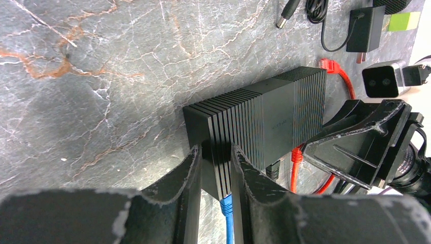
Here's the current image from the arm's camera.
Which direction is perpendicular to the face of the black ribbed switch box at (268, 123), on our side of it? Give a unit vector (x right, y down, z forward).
x=0.58, y=0.25, z=-0.77
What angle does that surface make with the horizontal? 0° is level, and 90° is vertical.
2°
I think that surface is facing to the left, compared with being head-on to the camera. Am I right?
nope
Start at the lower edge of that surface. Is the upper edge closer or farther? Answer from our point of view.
closer
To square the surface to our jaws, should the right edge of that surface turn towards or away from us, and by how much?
turn it 36° towards us
